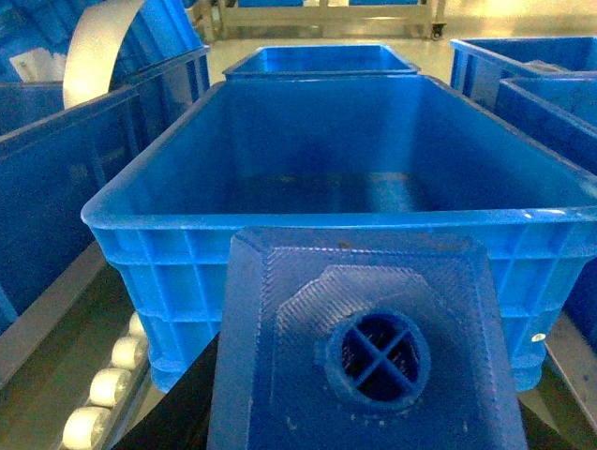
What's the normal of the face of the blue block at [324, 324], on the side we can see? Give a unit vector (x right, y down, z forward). (0.02, -0.26, -0.96)
